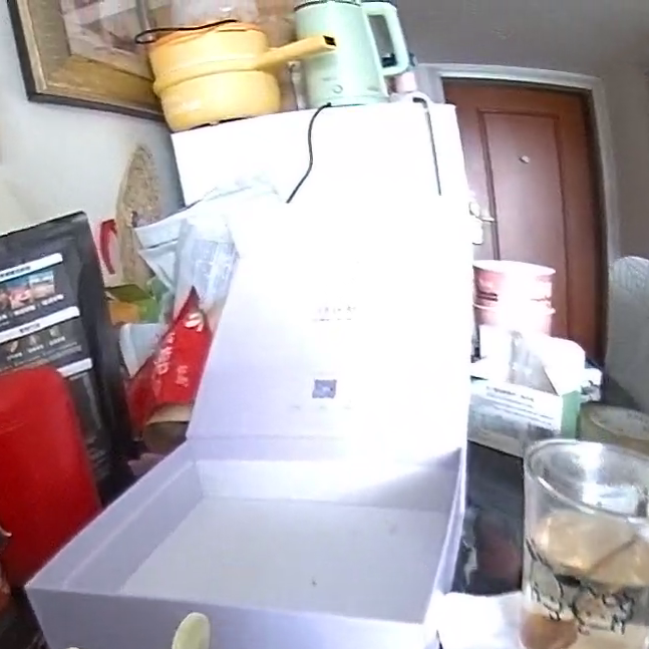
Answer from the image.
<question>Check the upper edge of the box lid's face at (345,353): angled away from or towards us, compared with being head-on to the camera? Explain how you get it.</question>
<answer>Normal (right, down, forward): [-0.23, -0.66, -0.72]
Result: away</answer>
